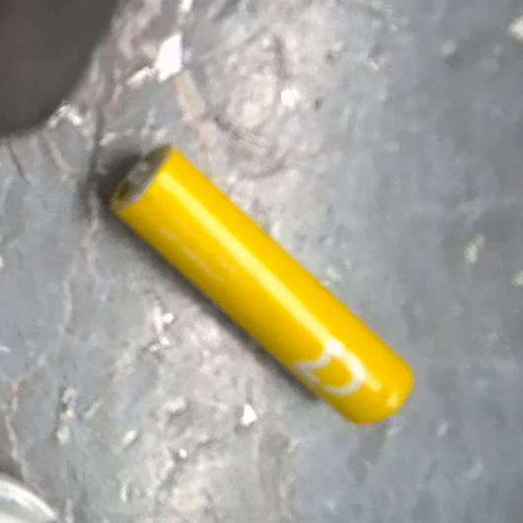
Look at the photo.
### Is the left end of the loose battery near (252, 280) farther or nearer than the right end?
nearer

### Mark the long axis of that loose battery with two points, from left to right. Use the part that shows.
(133, 164) and (392, 416)

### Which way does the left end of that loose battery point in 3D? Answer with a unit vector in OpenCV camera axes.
(-0.62, -0.66, -0.43)

